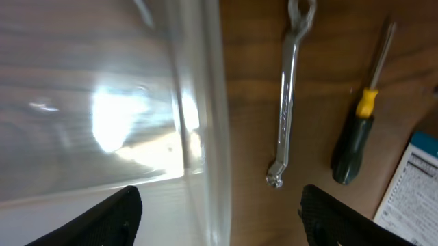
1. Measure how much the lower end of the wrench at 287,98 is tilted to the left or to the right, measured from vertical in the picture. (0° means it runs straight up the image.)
6 deg left
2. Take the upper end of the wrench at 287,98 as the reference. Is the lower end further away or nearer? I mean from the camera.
further away
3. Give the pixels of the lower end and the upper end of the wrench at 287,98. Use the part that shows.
278,188 and 296,0
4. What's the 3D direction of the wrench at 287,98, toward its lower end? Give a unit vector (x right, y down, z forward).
x=0.06, y=0.87, z=0.49
